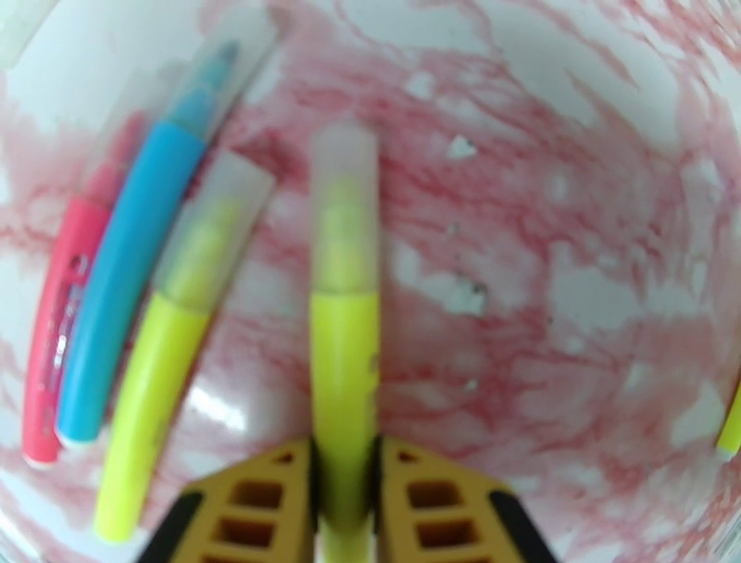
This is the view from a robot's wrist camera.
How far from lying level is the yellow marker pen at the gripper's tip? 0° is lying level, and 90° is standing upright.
4 degrees
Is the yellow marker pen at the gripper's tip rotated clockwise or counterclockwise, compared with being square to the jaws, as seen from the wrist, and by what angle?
clockwise by 1 degree
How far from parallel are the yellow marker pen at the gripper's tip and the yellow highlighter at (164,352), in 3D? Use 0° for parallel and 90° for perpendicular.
26 degrees
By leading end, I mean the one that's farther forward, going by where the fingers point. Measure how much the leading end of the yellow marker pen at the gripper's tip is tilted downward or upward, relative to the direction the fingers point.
upward by 61 degrees
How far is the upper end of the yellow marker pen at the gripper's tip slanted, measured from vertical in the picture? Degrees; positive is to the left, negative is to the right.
-1
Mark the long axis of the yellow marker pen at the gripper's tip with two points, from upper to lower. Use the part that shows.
(349,122) and (343,562)
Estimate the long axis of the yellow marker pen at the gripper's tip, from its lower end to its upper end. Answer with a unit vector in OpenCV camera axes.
x=0.01, y=-1.00, z=0.00
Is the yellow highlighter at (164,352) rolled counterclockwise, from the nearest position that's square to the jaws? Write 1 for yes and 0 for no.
0
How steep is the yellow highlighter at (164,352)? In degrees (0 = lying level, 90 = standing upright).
3 degrees
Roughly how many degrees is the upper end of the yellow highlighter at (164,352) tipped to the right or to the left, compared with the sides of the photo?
to the right by 20 degrees
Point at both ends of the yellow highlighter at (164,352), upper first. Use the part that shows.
(250,162) and (111,542)
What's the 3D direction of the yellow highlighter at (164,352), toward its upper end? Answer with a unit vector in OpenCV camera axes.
x=0.44, y=-0.90, z=0.00
